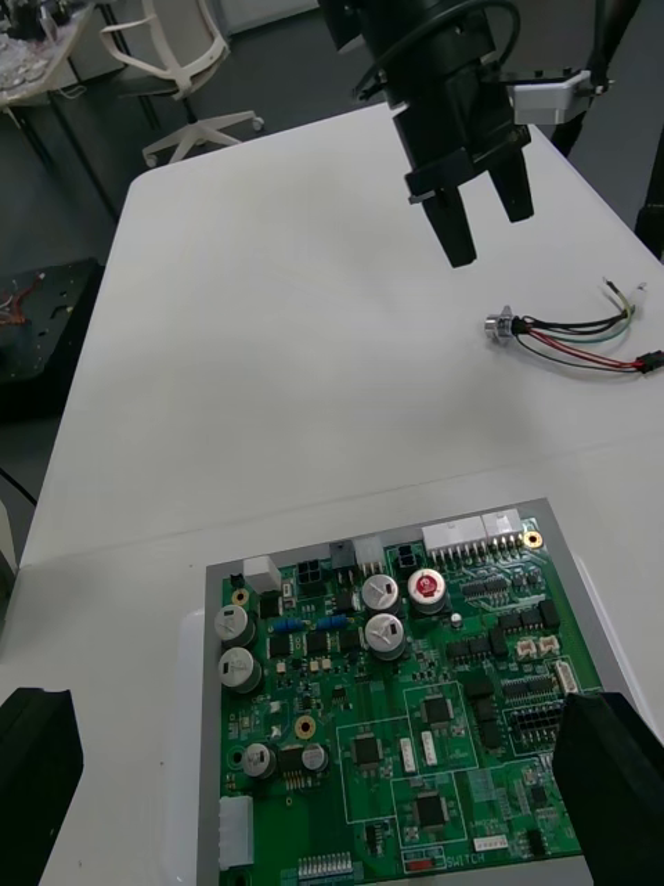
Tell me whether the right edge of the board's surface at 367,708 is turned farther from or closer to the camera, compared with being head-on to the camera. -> Closer to the camera
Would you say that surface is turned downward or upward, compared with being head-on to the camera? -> Upward
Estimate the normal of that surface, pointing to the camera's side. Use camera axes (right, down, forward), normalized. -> (-0.21, -0.59, -0.78)
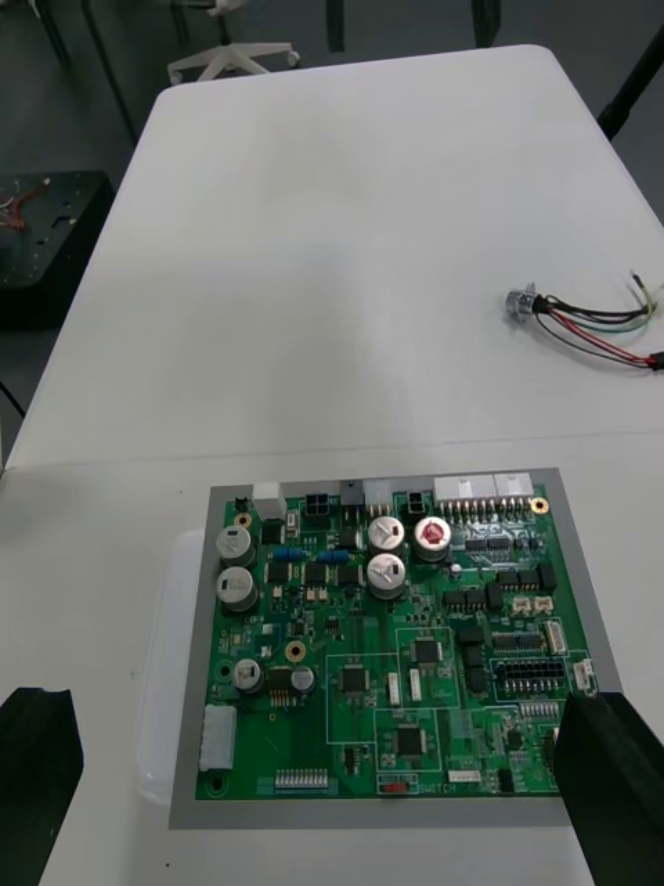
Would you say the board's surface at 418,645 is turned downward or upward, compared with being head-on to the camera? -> Upward
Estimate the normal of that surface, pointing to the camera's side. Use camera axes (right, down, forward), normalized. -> (-0.10, -0.56, -0.82)
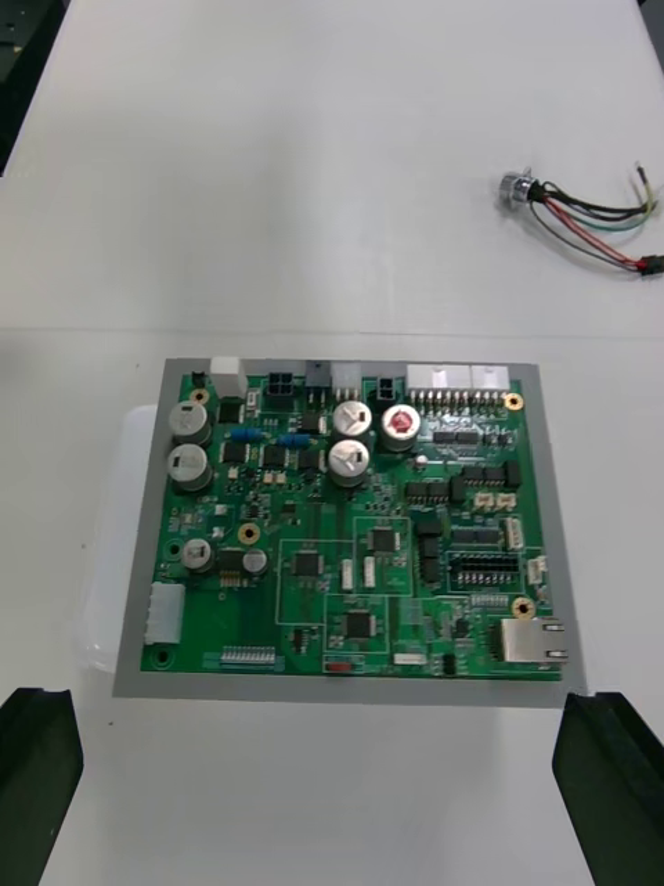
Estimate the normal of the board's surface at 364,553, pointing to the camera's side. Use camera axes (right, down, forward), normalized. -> (-0.01, -0.40, -0.92)
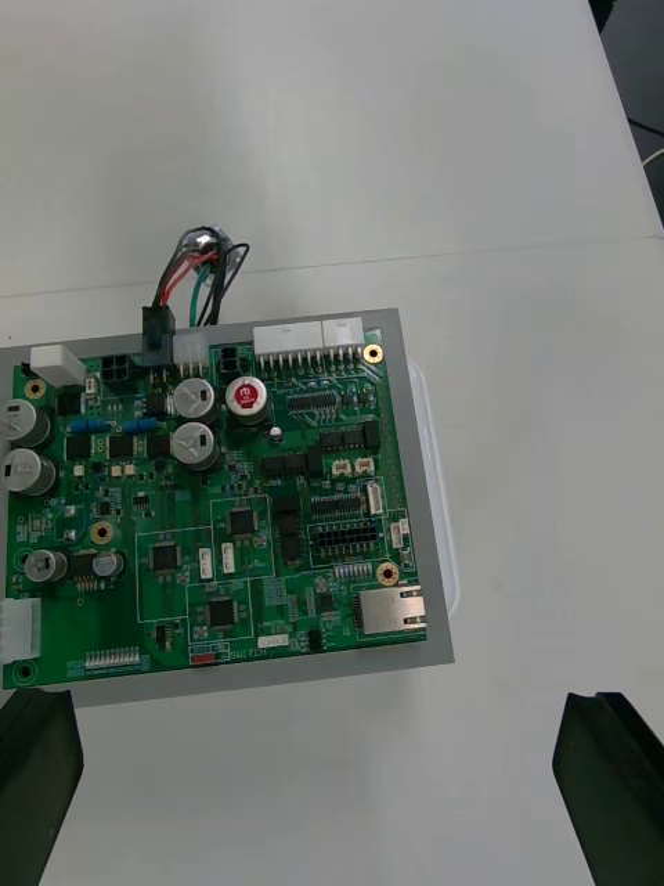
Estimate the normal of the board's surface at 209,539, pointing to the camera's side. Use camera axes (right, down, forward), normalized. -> (0.02, -0.24, -0.97)
